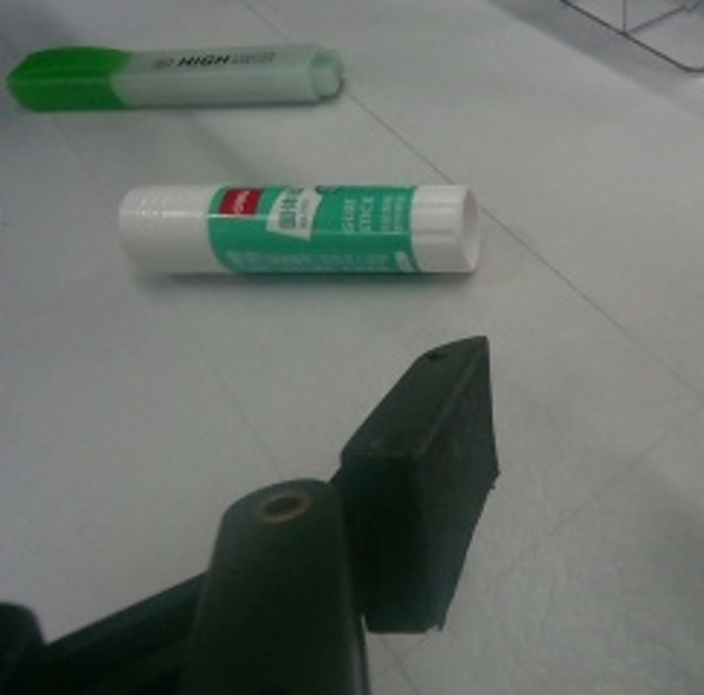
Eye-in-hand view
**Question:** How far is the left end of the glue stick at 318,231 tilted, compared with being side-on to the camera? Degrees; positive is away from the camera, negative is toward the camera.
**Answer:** 26

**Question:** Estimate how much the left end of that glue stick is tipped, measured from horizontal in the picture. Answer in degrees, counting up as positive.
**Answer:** 1

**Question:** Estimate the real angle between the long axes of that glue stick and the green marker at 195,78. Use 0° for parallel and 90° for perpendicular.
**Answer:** 2°

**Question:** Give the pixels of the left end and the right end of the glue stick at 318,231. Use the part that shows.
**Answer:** 121,227 and 479,234

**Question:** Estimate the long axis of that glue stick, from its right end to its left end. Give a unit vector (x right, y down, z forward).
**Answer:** [-0.93, -0.02, 0.37]

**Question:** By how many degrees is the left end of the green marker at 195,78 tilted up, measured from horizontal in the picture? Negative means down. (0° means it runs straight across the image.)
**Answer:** 0

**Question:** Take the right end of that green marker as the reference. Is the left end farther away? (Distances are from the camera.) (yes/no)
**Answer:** Yes

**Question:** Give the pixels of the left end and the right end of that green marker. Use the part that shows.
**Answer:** 4,77 and 344,76

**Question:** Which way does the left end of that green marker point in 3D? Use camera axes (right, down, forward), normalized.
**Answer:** [-0.93, 0.01, 0.37]

